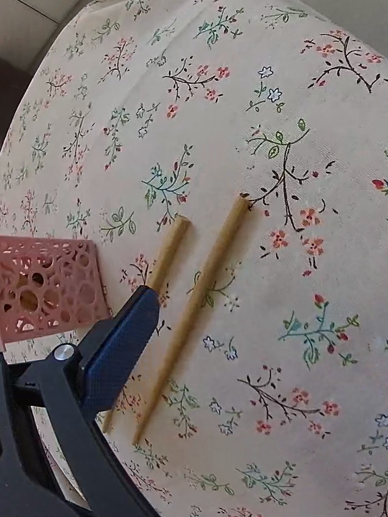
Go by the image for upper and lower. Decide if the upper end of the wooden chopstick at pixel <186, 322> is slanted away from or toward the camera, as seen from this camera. Toward the camera.
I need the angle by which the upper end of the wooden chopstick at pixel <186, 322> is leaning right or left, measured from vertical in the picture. Right by 24 degrees.
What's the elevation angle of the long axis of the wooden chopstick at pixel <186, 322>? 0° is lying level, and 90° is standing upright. 1 degree.
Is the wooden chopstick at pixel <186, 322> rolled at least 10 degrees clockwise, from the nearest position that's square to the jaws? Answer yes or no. Yes.
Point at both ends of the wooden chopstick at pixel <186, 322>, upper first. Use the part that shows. <244, 198> and <135, 445>
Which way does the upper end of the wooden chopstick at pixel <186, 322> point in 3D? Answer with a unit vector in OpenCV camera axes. (0.39, -0.86, -0.34)
